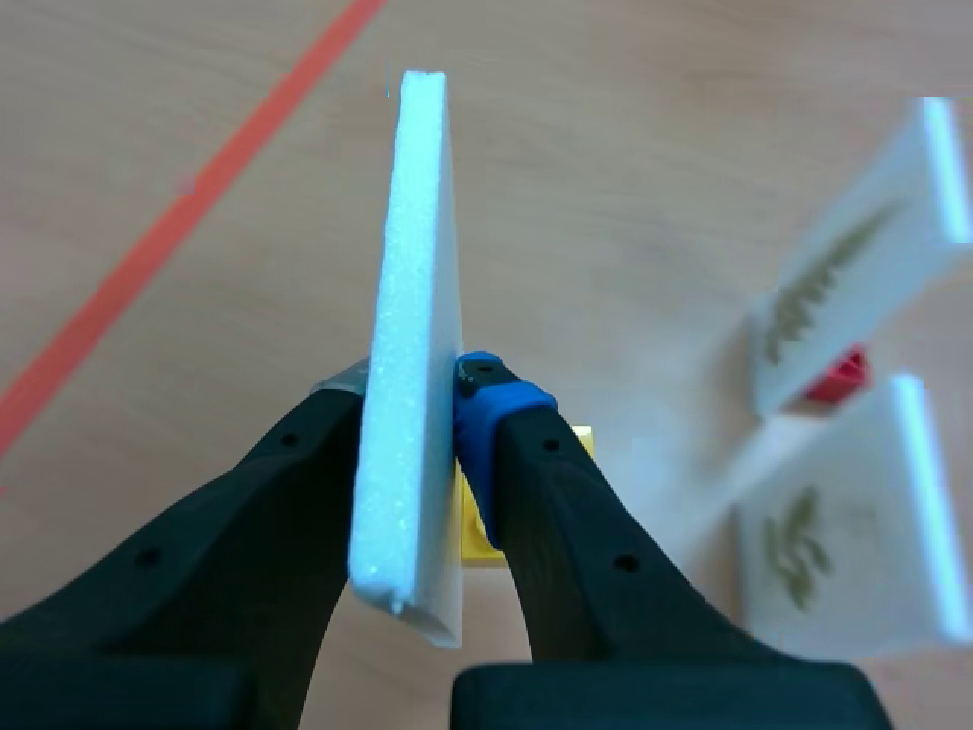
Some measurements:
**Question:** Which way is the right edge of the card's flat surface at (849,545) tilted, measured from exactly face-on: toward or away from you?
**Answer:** toward

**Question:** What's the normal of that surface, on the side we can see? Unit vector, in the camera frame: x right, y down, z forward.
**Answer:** x=-0.99, y=-0.14, z=0.01

